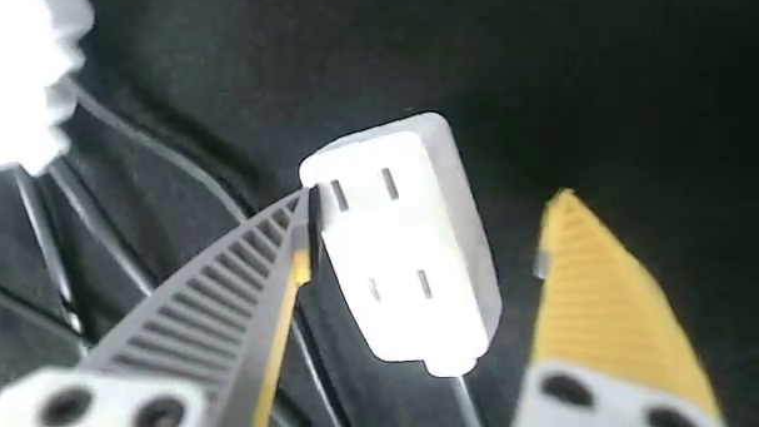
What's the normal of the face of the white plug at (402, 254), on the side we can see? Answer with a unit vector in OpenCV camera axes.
(-0.26, 0.39, -0.89)
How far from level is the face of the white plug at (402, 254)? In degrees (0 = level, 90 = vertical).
5 deg
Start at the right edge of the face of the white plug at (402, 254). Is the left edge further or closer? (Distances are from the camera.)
further
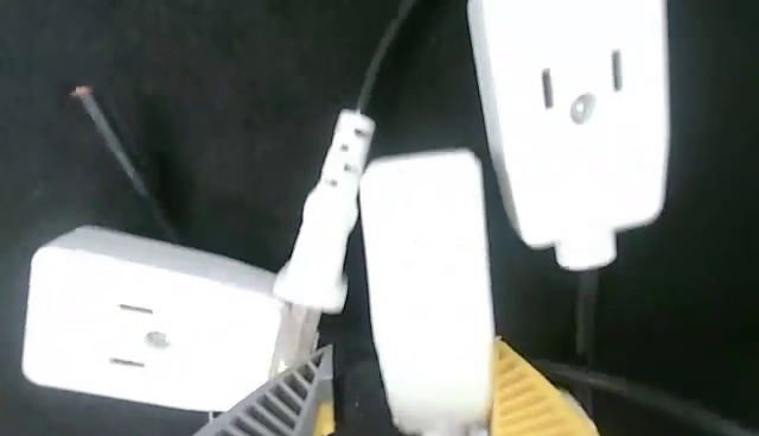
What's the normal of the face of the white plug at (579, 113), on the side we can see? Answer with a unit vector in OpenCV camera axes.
(0.00, 0.28, -0.96)
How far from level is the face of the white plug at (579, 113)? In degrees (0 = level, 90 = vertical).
5 deg
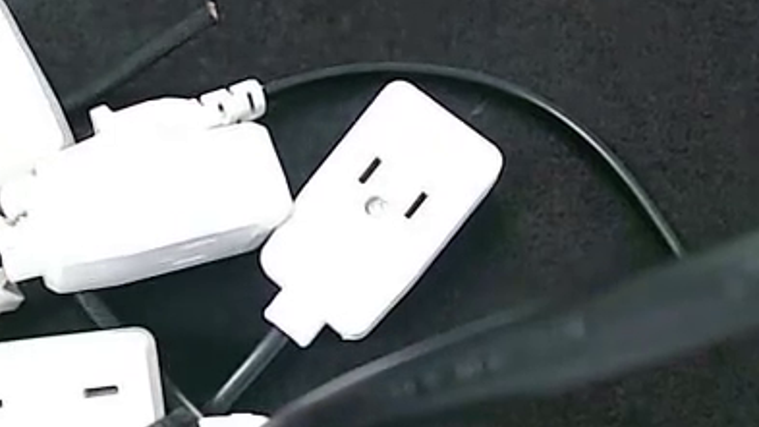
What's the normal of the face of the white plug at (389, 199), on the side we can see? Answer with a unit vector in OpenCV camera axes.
(-0.04, -0.28, -0.96)
